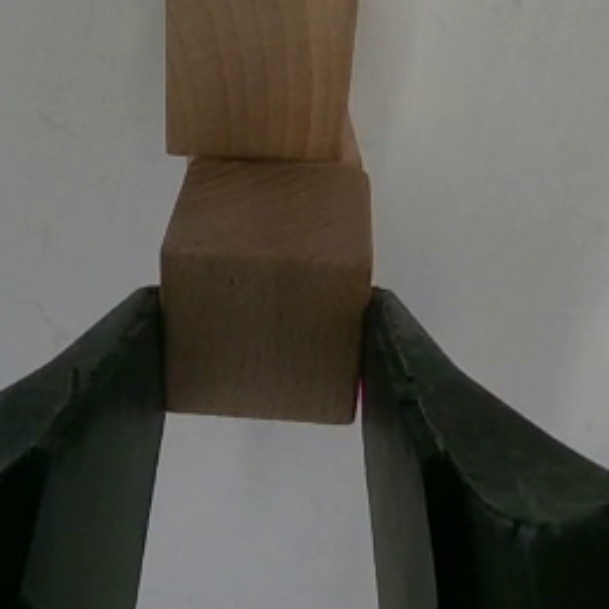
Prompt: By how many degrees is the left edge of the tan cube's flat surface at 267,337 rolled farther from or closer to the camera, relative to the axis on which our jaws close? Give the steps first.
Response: Normal (right, down, forward): (-0.01, 0.51, -0.86)
Line between the fingertips: (1.00, 0.00, 0.00)
Result: 0°

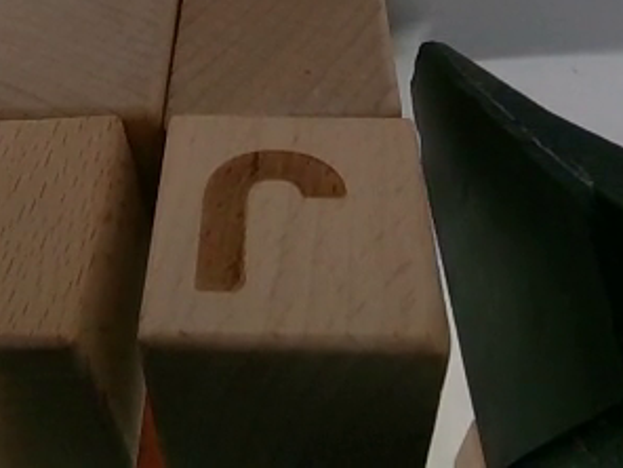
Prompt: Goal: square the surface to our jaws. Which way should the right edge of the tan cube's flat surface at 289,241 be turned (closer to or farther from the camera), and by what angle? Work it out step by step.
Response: Normal (right, down, forward): (0.04, -0.57, -0.82)
Line between the fingertips: (1.00, -0.01, 0.08)
Result: turn it farther from the camera by 1°

